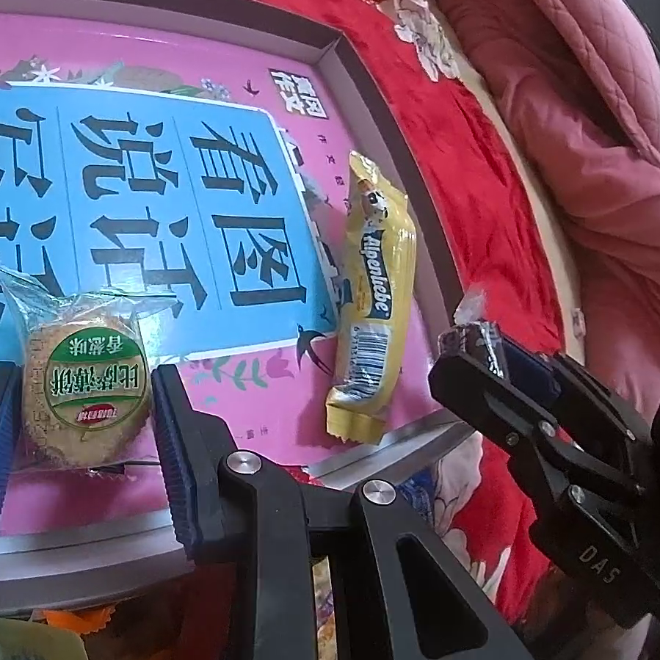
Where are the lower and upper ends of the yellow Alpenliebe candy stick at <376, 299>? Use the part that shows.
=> <350, 443> and <383, 152>
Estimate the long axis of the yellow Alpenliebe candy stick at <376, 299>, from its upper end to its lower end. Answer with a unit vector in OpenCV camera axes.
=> [-0.16, 0.96, -0.24]
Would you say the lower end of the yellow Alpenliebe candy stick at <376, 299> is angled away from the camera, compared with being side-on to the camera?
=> no
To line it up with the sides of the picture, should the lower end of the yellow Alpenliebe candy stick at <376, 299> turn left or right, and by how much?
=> turn it 7° right
